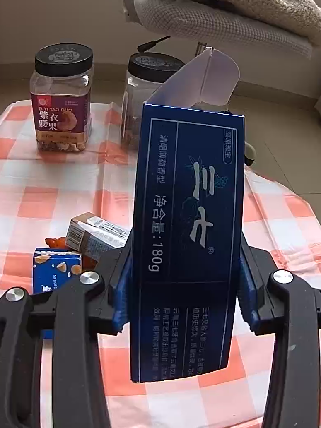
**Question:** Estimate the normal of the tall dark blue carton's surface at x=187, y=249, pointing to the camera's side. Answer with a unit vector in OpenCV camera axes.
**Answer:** (0.08, 0.08, -0.99)

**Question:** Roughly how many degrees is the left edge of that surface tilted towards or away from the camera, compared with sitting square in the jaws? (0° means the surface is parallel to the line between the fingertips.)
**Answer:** 9° towards the camera

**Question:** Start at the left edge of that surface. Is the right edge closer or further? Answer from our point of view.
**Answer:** further

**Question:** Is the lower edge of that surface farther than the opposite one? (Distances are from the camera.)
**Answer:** yes

